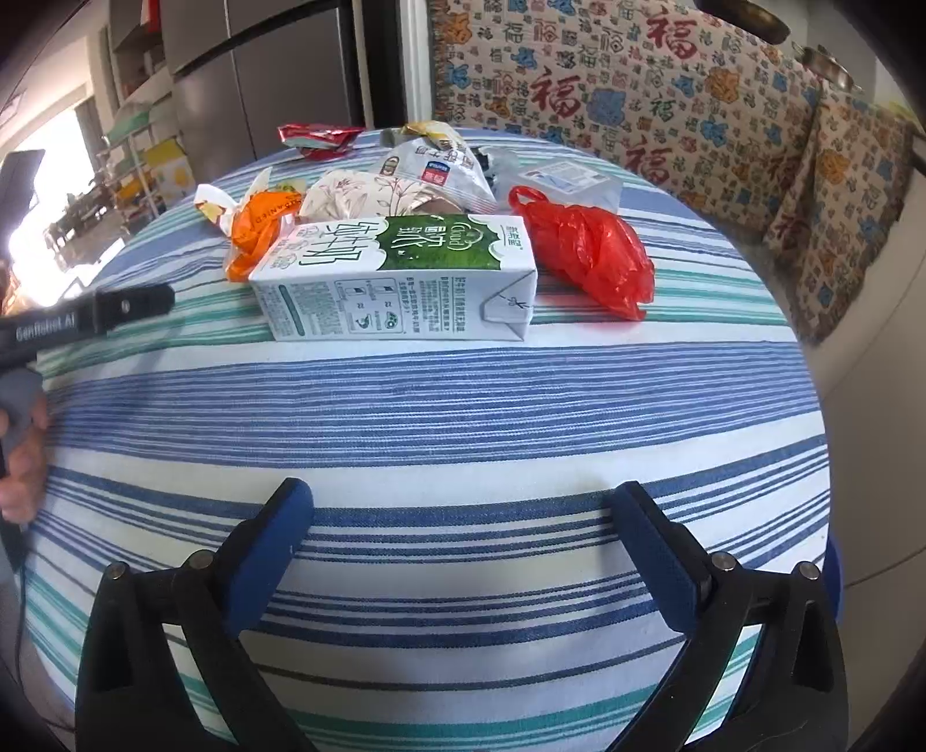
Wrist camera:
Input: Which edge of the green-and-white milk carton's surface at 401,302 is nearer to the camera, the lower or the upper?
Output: The upper edge.
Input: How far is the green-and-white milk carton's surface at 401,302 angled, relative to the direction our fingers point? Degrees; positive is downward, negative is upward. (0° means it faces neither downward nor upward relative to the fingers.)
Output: 37
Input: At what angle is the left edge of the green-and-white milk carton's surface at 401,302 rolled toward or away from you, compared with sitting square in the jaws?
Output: Away from me by 1°.
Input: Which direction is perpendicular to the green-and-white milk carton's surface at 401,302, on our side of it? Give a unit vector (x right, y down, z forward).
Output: (-0.02, 0.78, -0.63)
